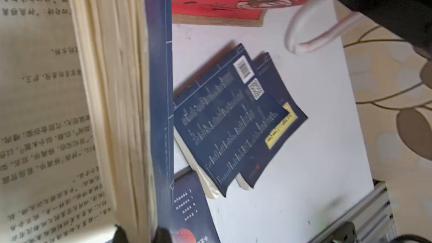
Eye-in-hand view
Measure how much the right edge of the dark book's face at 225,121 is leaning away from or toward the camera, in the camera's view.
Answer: 43 degrees away from the camera
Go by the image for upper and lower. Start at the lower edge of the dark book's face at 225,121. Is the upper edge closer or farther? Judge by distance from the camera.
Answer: farther
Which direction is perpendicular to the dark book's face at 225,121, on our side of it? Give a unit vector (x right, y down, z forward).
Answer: [0.66, -0.13, -0.74]
